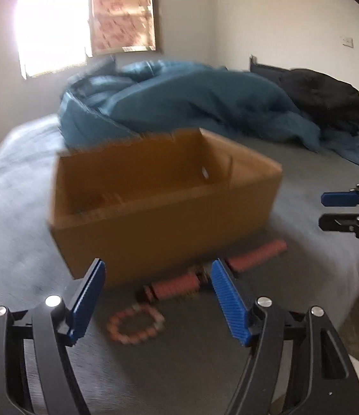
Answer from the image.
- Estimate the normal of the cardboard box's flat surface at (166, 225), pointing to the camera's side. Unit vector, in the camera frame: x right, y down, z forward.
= x=0.47, y=0.54, z=-0.70
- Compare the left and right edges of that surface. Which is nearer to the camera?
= Left
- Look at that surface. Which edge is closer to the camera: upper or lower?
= Upper
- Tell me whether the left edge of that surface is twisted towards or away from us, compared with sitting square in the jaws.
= Towards
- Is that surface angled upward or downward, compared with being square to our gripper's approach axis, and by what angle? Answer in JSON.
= {"direction": "down", "degrees": 23}
